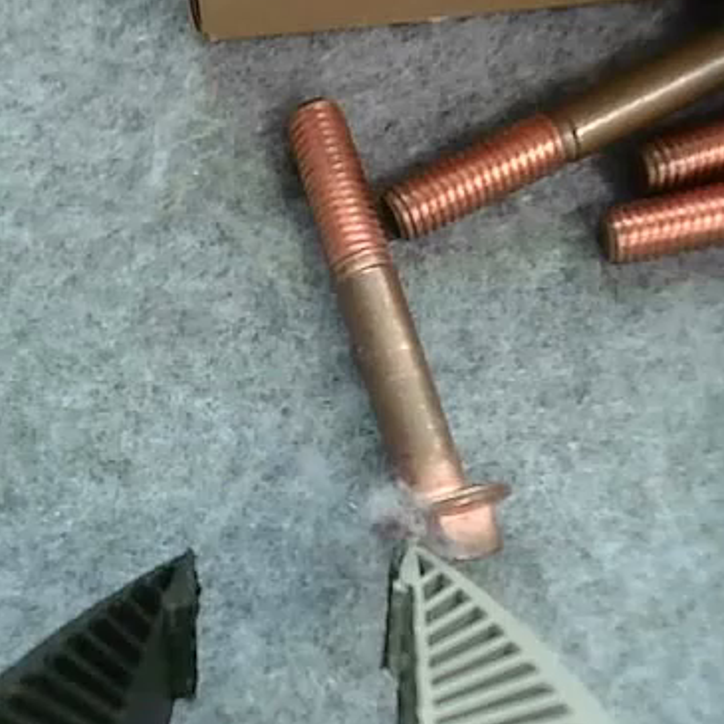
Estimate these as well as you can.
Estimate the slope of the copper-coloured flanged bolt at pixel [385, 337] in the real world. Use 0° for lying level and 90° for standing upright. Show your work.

Ends: lower [461, 562]; upper [307, 103]
Axis, upper to lower (right, down, forward): x=0.30, y=0.92, z=-0.26
Up: x=0.10, y=-0.21, z=-0.97
Result: 5°

